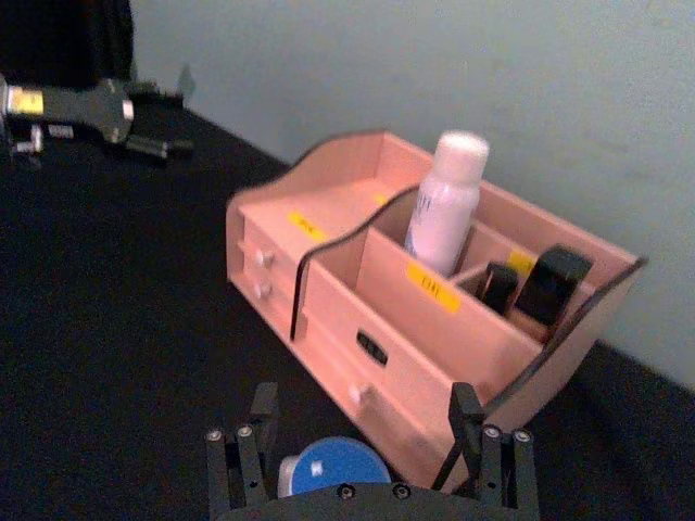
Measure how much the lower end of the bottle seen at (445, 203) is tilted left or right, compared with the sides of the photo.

left by 19 degrees

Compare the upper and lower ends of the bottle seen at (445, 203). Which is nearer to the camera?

upper

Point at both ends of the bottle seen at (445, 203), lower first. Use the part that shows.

(423, 269) and (469, 133)

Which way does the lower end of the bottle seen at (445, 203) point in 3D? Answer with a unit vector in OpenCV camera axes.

x=-0.19, y=0.84, z=0.50

